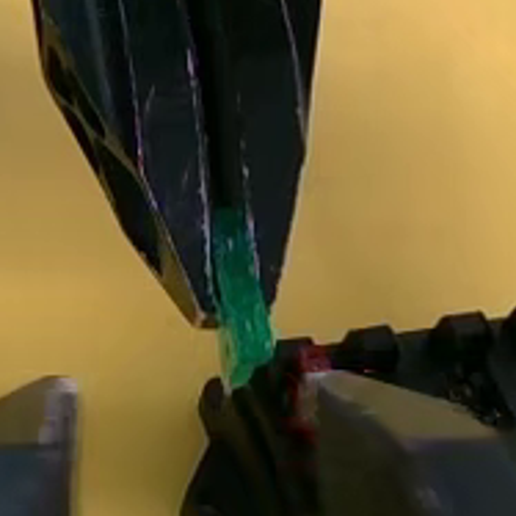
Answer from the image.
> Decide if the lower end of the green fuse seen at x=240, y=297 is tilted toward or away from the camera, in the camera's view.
Toward.
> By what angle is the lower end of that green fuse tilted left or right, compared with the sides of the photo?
Right by 9°.
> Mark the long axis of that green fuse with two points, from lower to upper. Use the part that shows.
x=254, y=385 and x=226, y=210
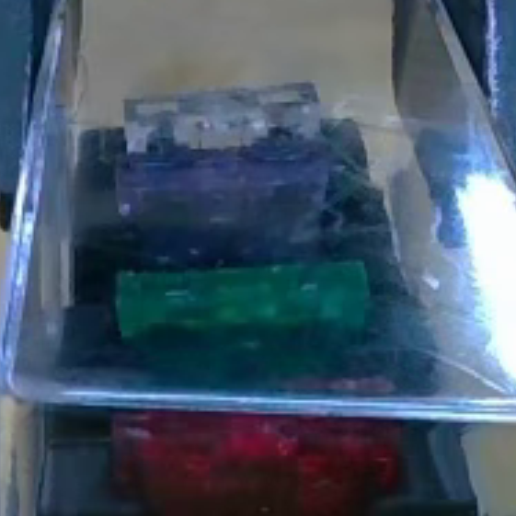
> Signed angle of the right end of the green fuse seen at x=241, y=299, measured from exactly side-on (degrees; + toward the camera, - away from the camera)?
-4
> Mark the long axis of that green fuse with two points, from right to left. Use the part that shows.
x=368, y=293 and x=118, y=304
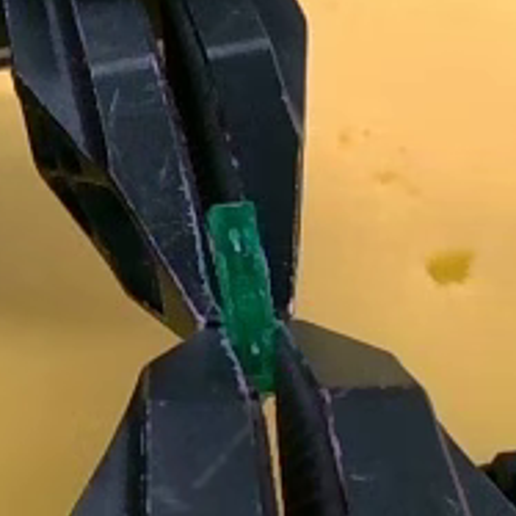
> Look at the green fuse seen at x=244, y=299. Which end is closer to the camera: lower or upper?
Lower.
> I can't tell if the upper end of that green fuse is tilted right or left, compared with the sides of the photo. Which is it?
Left.
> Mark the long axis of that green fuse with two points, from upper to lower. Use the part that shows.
x=225, y=203 and x=264, y=396
